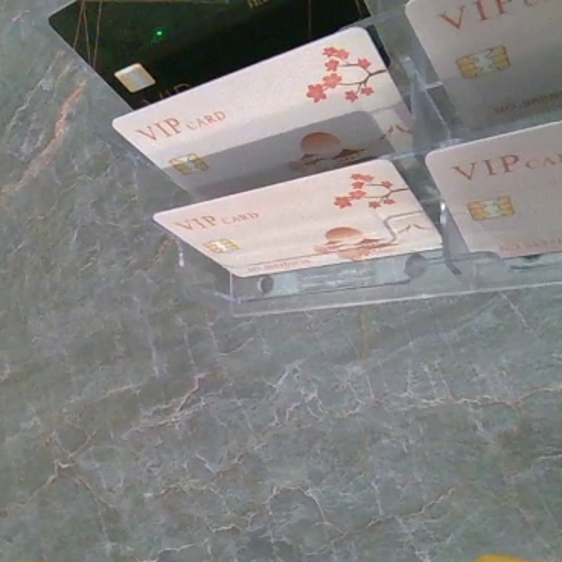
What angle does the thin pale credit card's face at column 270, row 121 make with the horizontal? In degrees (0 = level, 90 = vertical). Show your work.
Normal (right, down, forward): (-0.14, 0.90, -0.42)
Up: (-0.53, -0.13, -0.84)
Result: 72°.
